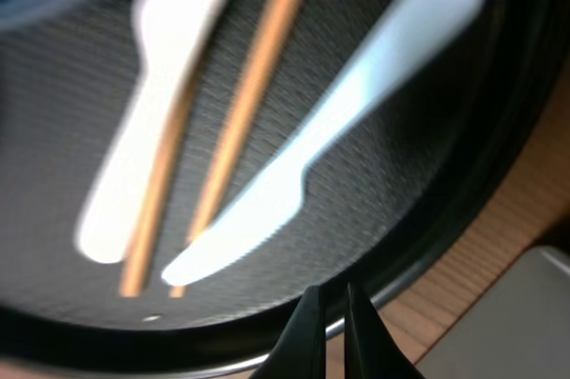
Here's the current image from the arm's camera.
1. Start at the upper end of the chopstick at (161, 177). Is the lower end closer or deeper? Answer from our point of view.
deeper
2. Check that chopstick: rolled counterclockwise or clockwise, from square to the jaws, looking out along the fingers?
CW
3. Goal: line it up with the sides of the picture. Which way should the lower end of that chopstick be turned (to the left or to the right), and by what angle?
turn it 16° right
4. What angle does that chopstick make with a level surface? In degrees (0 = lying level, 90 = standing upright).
0°
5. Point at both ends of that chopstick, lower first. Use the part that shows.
(126, 296) and (194, 66)
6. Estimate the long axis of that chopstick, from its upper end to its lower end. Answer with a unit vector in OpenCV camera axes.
[-0.37, 0.85, 0.38]
